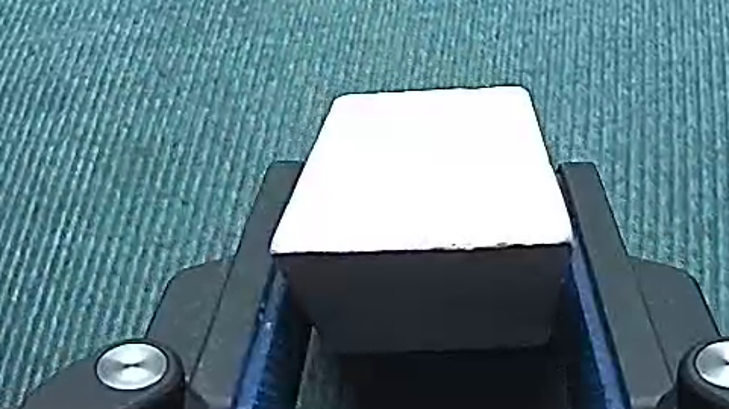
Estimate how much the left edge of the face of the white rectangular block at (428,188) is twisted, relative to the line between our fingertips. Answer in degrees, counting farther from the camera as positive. 3
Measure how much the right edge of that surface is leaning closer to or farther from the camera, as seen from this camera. closer by 6 degrees
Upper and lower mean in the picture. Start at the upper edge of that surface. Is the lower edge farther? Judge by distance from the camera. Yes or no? no
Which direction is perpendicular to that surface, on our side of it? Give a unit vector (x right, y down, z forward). [-0.08, -0.86, -0.51]
